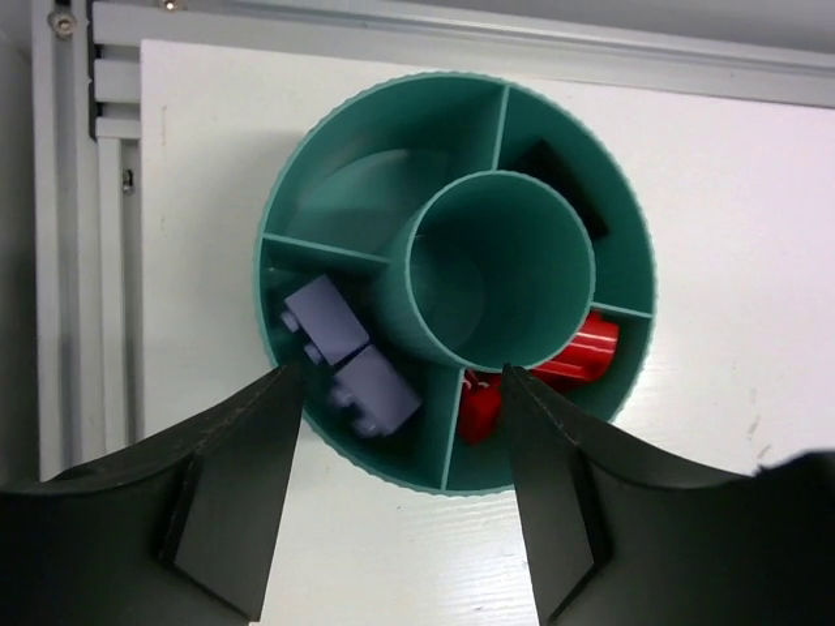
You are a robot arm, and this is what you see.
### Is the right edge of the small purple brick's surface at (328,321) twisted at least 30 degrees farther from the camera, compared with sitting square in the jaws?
no

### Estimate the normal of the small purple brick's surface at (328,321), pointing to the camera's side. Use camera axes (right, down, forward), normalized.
[0.22, -0.01, -0.98]

